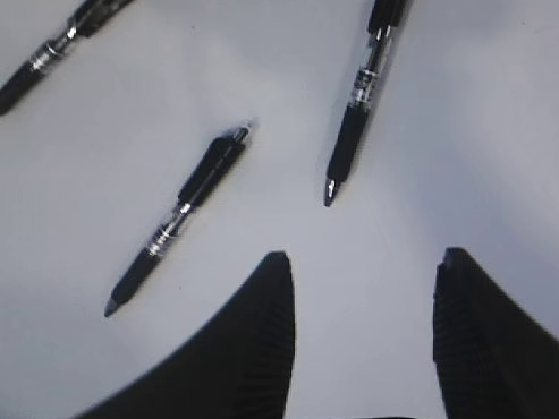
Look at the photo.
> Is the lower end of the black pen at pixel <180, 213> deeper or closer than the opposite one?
deeper
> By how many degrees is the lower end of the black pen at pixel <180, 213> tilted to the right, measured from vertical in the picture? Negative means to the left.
-35
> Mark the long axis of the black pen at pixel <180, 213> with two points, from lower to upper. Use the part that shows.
<106, 316> and <245, 121>
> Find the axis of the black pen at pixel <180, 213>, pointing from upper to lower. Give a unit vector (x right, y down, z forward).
[-0.54, 0.71, 0.44]
